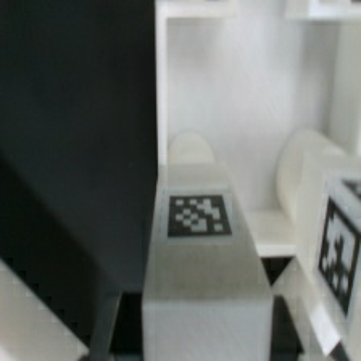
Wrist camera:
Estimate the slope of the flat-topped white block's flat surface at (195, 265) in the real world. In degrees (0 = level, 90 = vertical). 86 deg.
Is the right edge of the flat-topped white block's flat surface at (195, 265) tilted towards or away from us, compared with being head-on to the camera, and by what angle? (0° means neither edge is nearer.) Away from us by 2 deg.
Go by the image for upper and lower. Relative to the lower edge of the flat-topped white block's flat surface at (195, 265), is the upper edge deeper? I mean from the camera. Yes.
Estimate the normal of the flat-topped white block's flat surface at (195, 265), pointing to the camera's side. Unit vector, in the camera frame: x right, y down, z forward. x=-0.01, y=-0.92, z=-0.40
